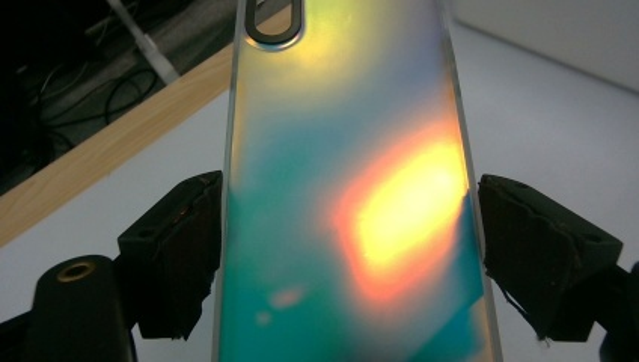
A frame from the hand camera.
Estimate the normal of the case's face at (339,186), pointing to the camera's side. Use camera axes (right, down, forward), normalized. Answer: (0.00, -0.24, -0.97)
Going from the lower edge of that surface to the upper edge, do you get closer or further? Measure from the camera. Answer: Further
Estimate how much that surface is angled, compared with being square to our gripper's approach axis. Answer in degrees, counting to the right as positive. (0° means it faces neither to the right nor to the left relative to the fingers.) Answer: 0
